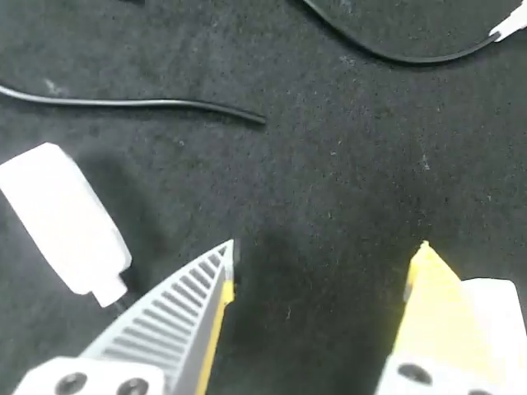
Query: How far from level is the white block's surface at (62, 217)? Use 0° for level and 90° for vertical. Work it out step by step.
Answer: Normal (right, down, forward): [0.33, -0.18, -0.93]
Up: [0.22, -0.12, -0.97]
Result: 7 deg.
